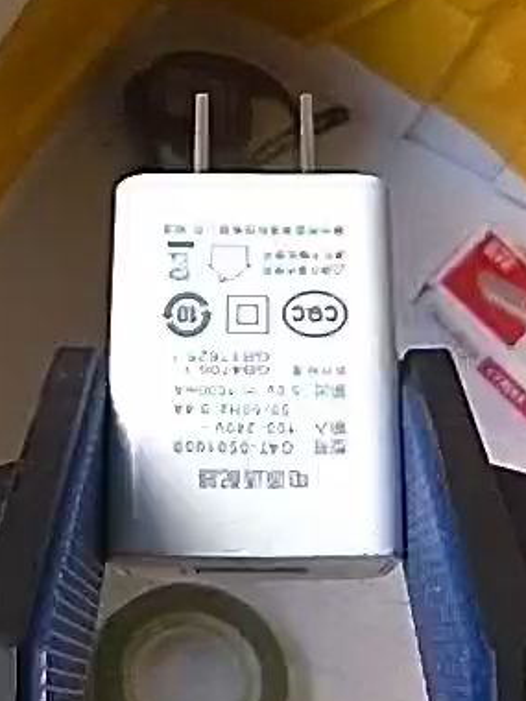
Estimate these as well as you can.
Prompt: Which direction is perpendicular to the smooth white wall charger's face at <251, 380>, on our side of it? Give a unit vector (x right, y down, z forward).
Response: [-0.01, -0.22, -0.98]

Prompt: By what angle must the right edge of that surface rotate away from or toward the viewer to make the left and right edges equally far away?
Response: turn it 1° away from the viewer

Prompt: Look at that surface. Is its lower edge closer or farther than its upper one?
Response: closer

